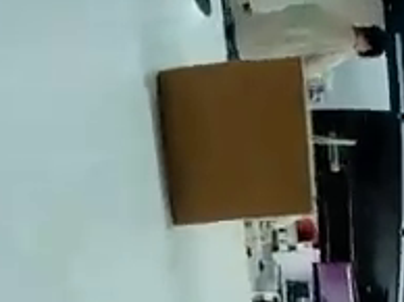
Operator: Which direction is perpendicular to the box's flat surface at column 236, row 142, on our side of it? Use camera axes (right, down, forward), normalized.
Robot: x=-0.13, y=0.00, z=-0.99
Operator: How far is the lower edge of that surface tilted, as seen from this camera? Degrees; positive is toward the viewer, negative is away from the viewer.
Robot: 1
